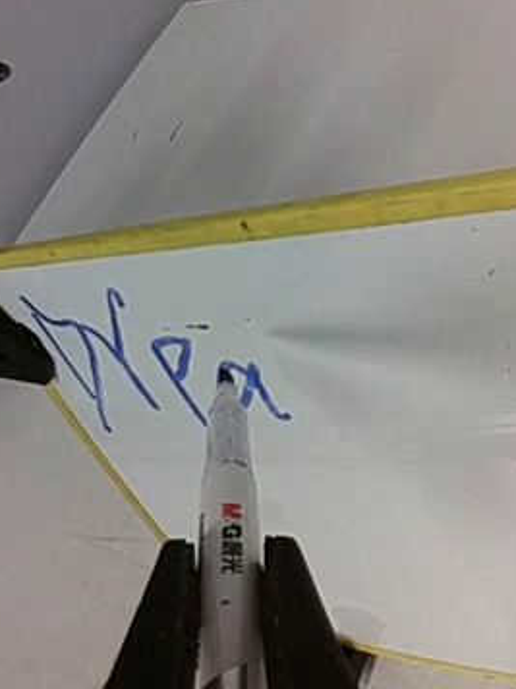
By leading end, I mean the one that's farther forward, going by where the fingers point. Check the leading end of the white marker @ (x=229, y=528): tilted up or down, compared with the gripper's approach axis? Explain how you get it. Ends: upper (x=227, y=369); lower (x=230, y=688)
Axis, lower to upper (right, down, forward): (-0.05, -0.44, 0.90)
Fingers: (-0.03, -0.59, 0.80)
Result: Down
